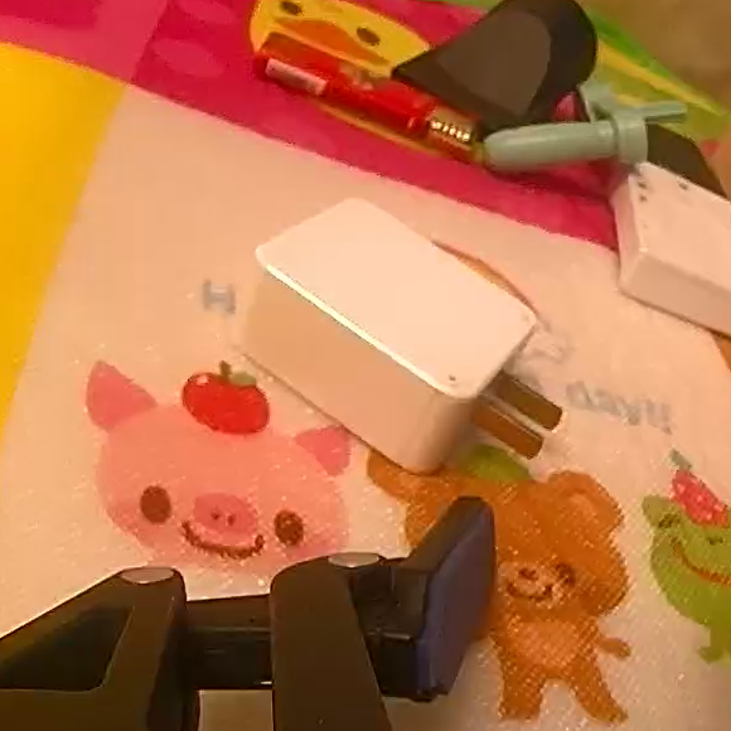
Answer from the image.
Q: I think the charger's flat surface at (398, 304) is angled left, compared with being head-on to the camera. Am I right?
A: no
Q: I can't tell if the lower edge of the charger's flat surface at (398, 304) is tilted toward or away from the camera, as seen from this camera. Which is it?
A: toward the camera
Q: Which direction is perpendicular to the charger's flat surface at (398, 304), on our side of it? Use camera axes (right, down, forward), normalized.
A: (0.34, -0.71, -0.61)
